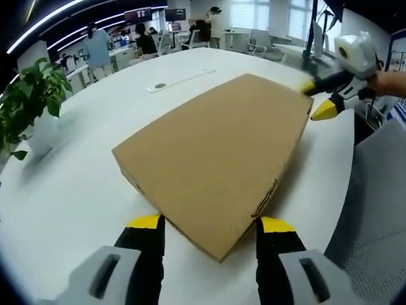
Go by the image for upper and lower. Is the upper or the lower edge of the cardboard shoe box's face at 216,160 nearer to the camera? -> Lower
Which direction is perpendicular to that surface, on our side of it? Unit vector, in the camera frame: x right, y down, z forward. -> (-0.04, -0.65, -0.76)
